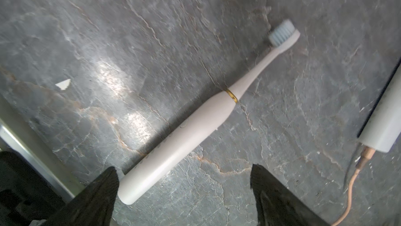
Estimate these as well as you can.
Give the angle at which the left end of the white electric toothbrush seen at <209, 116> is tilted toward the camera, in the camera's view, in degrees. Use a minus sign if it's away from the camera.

-2

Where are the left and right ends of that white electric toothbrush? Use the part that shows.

<121, 201> and <299, 28>

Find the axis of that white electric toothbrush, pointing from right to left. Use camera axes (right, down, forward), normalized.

x=-0.74, y=0.67, z=0.05

